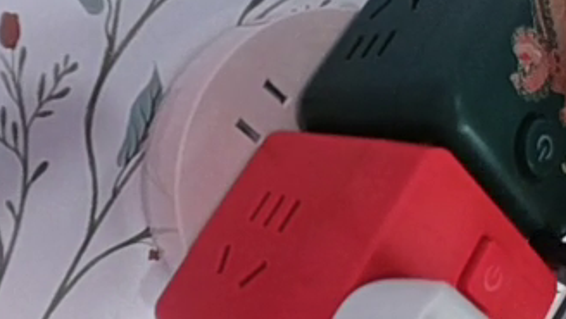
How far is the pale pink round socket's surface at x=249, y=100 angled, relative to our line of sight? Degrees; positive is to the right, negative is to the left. 20
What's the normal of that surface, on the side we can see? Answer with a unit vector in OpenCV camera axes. x=0.40, y=0.00, z=-0.92
